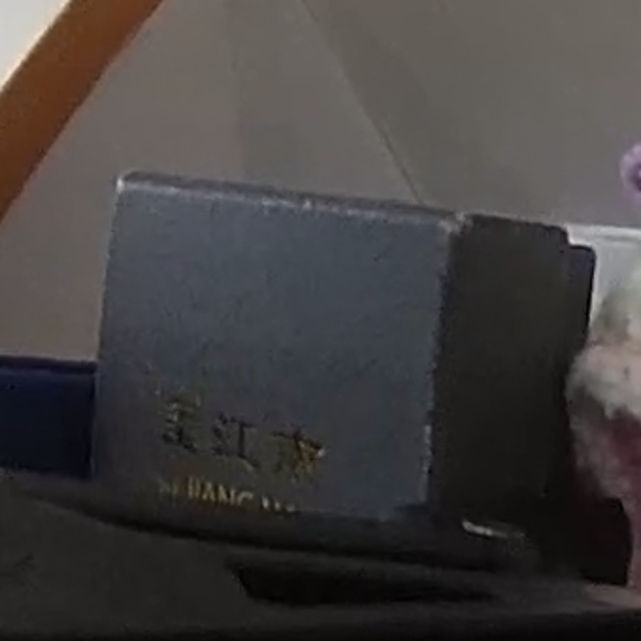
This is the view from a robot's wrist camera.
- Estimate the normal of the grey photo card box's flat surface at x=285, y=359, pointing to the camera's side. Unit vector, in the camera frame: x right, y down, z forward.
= (-0.65, -0.12, -0.75)
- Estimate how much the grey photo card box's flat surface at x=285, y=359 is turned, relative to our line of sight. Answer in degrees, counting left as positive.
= 42
